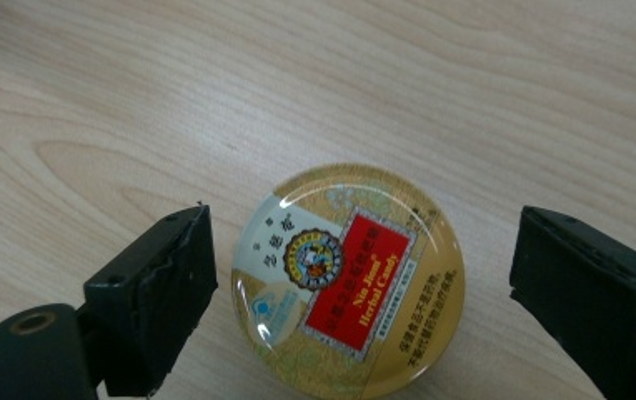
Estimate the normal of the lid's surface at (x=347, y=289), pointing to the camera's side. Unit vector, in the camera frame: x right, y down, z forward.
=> [-0.05, -0.17, -0.98]
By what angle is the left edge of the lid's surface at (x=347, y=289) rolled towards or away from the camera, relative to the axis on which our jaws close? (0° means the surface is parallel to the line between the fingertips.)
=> Away by 1°.
